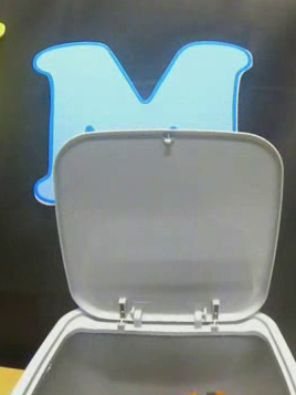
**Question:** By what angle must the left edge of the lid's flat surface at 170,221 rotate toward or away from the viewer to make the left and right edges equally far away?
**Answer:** 0°

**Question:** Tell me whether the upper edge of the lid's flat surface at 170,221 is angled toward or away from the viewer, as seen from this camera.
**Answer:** Toward the viewer

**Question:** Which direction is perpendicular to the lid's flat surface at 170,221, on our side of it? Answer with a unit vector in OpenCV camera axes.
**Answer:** x=-0.06, y=0.23, z=-0.97

